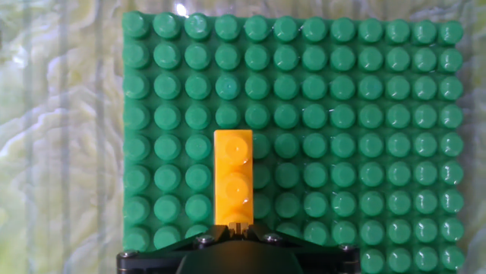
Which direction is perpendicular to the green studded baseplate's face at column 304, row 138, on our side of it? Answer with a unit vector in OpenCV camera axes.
x=0.10, y=0.01, z=-0.99

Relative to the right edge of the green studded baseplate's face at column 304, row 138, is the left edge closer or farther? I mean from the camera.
Closer.

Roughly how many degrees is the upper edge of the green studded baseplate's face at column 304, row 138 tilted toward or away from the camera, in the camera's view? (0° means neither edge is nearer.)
Toward the camera by 1 deg.

